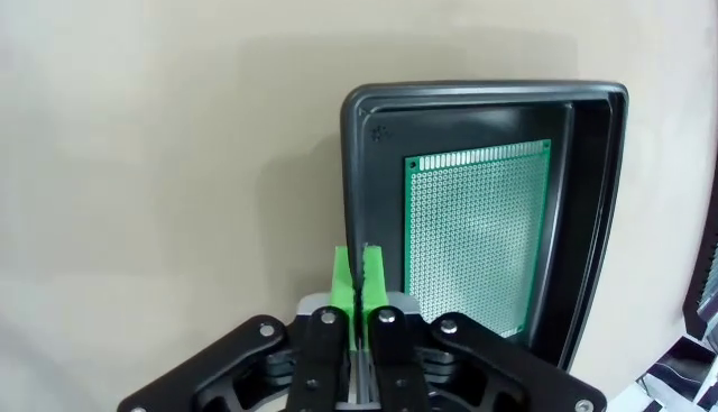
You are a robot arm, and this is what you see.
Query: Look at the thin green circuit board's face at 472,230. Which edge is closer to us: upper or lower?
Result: Upper.
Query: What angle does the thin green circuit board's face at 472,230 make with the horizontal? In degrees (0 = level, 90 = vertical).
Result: 2 degrees.
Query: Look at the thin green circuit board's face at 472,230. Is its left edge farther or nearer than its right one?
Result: Nearer.
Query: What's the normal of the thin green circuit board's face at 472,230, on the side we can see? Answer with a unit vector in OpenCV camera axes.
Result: x=0.31, y=0.35, z=-0.89
